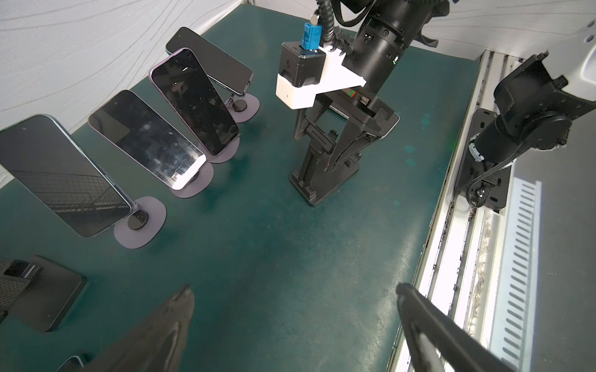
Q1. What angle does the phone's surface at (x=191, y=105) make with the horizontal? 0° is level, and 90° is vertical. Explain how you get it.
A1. Normal (right, down, forward): [0.74, 0.31, -0.60]
Up: [-0.05, -0.46, -0.89]
Result: 69°.

